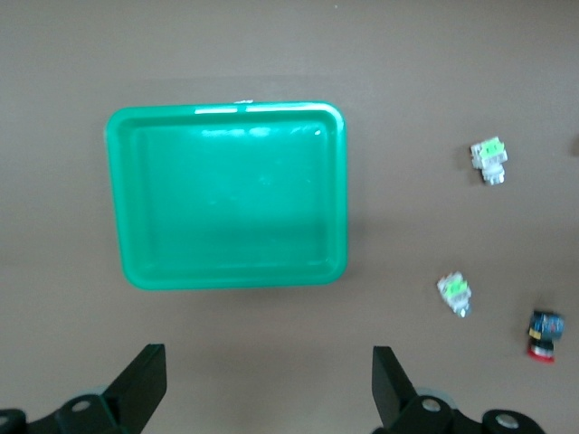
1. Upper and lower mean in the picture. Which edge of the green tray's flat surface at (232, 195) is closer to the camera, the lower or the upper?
upper
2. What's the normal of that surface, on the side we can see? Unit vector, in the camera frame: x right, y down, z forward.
(0.01, 0.20, -0.98)
